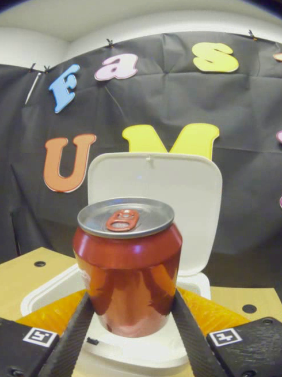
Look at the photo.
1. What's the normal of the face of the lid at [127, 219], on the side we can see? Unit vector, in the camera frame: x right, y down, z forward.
(-0.03, -0.94, -0.35)
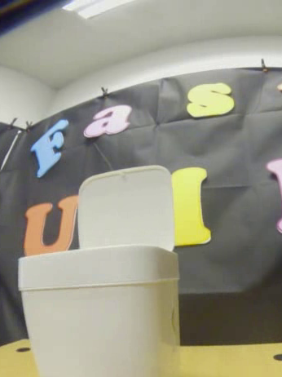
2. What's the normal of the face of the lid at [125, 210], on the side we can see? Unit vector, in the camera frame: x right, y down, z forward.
(-0.31, -0.30, -0.90)
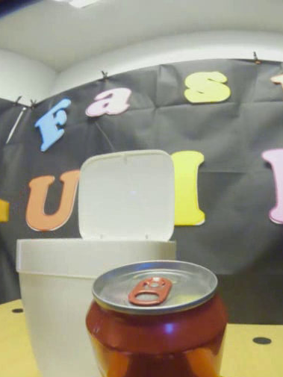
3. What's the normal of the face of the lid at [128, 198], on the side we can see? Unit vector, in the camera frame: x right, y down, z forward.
(-0.29, -0.20, -0.94)
